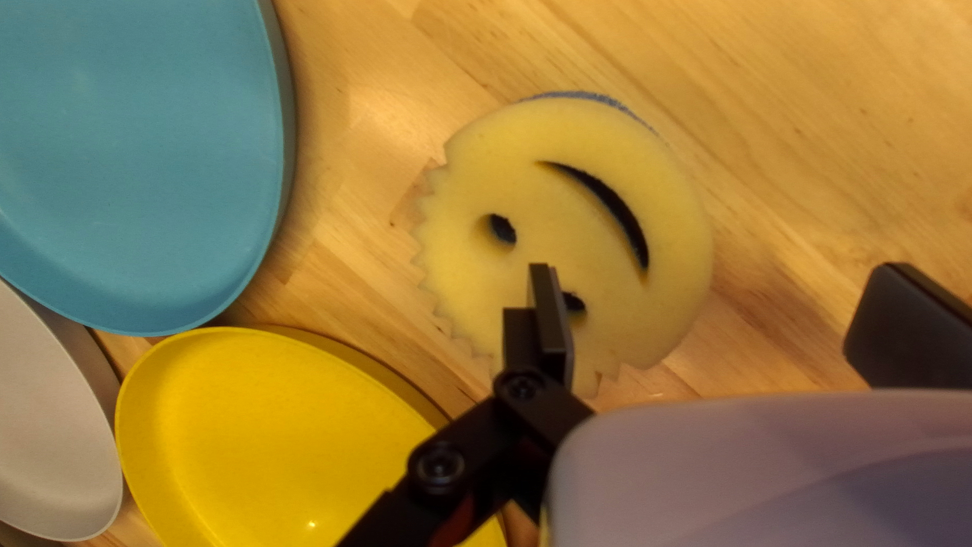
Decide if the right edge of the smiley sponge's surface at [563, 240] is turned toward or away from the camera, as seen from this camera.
toward the camera
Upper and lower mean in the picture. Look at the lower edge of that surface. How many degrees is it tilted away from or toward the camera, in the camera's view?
away from the camera by 20 degrees
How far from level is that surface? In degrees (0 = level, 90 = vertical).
3 degrees
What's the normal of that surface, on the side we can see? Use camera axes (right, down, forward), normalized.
[-0.34, 0.39, -0.85]
